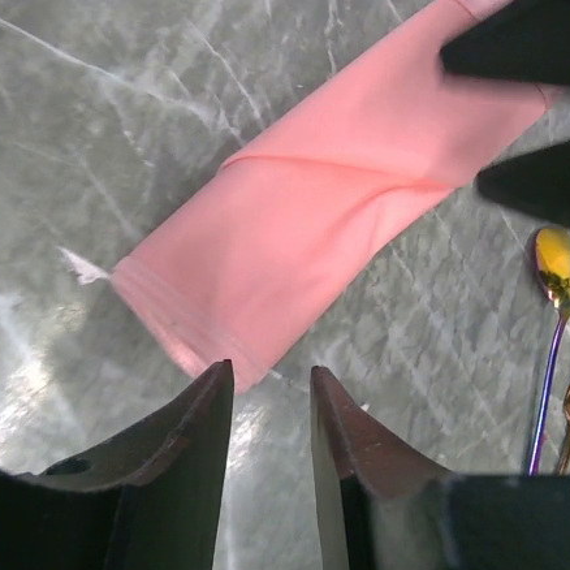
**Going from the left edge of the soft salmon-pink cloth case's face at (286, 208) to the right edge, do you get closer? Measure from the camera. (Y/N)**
N

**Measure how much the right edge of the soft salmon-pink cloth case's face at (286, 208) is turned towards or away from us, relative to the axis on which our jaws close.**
Away from us by 17 degrees.

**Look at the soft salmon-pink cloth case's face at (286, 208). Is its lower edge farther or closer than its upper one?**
Closer.

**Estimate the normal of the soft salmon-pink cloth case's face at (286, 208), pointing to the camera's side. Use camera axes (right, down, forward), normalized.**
(0.27, -0.15, -0.95)

